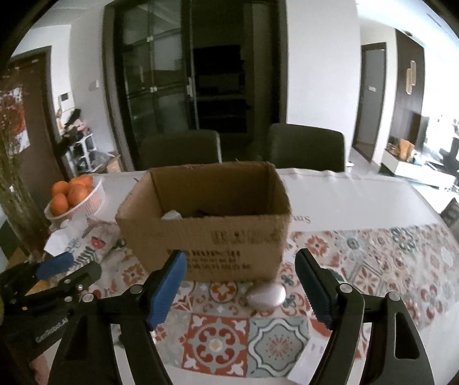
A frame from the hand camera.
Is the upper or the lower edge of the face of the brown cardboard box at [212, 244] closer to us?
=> Upper
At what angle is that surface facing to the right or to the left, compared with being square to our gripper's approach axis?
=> 1° right
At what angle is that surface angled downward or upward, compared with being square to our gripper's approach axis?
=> 23° down
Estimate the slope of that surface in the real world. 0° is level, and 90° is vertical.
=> 90°
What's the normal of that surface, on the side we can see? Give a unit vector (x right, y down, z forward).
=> [-0.04, 0.56, -0.82]
